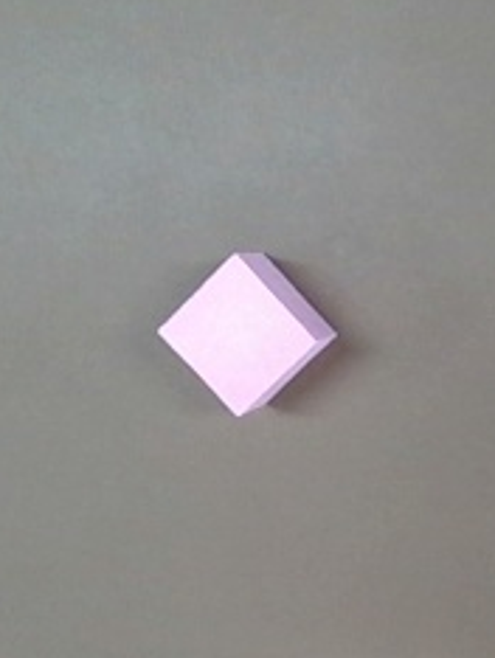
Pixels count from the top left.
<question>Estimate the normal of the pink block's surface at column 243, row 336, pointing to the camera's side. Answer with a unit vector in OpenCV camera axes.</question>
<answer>(-0.24, 0.09, -0.97)</answer>
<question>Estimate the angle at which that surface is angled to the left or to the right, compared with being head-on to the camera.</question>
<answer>14 deg to the left</answer>
